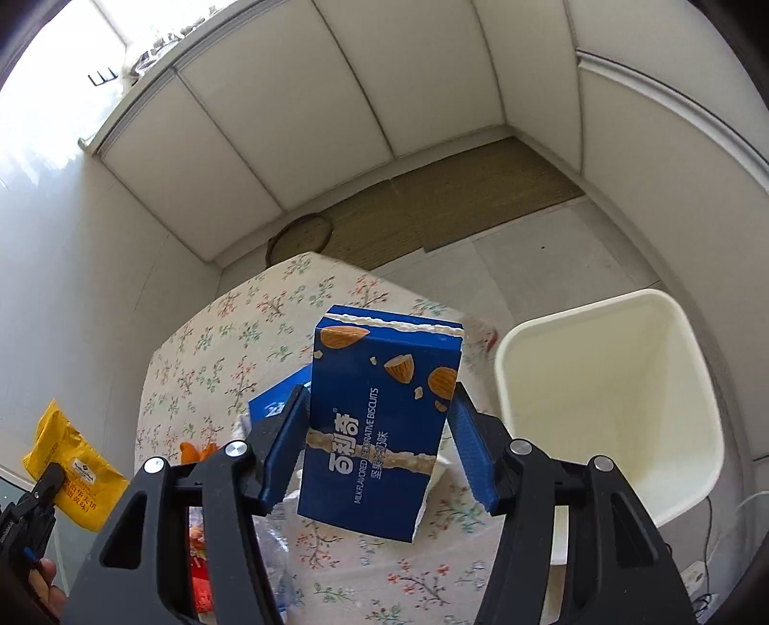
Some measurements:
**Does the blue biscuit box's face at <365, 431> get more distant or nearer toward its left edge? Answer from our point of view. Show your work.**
Normal (right, down, forward): x=-0.19, y=-0.05, z=-0.98
Result: more distant

